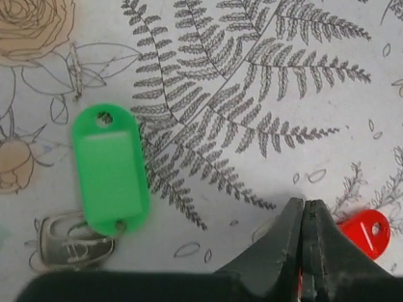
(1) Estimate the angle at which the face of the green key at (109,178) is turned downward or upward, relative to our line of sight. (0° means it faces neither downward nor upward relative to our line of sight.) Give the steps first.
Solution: Normal (right, down, forward): x=-0.02, y=-0.15, z=-0.99
Result: Up by 5 degrees.
